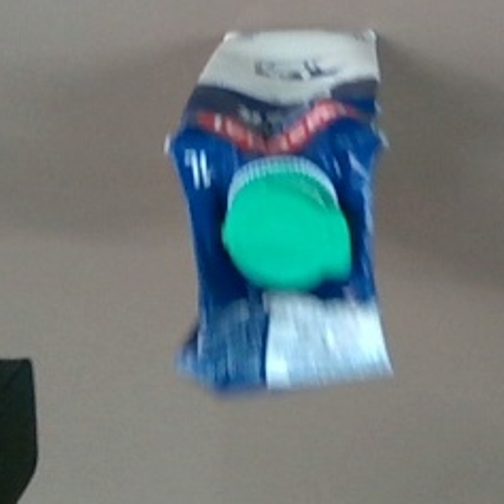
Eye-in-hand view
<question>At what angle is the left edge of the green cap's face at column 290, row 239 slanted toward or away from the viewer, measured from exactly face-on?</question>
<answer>7° away</answer>
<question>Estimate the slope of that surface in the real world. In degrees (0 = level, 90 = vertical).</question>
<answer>2°</answer>
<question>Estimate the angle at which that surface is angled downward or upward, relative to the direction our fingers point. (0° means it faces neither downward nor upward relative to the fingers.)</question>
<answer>5° down</answer>
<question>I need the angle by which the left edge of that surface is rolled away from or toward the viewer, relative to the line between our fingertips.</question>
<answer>4° away</answer>
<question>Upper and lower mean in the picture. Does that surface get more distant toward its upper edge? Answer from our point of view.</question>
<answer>no</answer>
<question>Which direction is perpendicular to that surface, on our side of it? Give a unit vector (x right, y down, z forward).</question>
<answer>[-0.15, 0.39, -0.91]</answer>
